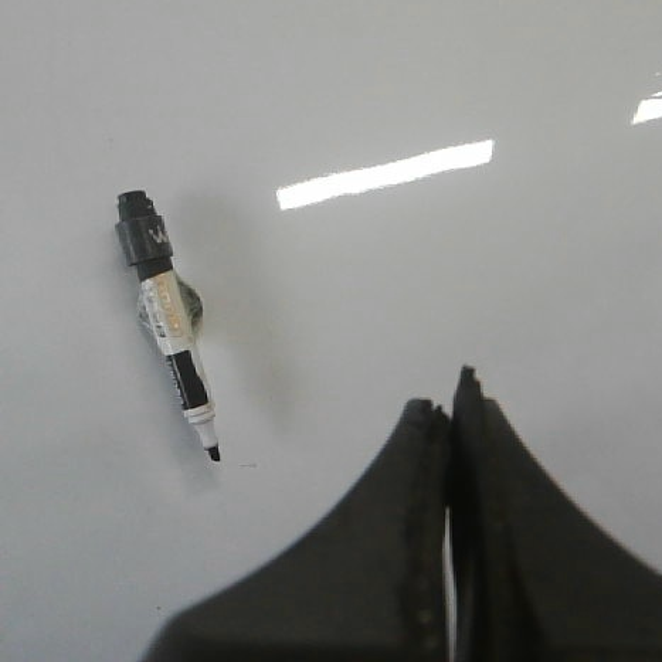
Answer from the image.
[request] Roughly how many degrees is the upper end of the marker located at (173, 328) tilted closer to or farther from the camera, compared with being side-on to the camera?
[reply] 2 deg closer.
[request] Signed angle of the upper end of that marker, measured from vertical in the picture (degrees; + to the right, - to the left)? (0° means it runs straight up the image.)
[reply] -18
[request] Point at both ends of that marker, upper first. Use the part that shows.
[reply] (128, 192) and (215, 461)
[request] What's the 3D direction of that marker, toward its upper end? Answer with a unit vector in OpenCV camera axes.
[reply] (-0.29, -0.95, -0.11)
